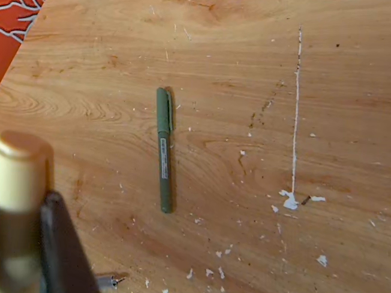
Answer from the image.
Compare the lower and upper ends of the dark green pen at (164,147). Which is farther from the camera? Upper.
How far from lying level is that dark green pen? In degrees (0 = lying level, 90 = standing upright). 2°.
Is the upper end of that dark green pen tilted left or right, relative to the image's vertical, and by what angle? 1° left.
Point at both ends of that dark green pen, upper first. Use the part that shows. (163,88) and (165,212)
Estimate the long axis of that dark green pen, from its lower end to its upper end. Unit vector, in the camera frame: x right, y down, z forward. [0.00, -0.89, 0.46]
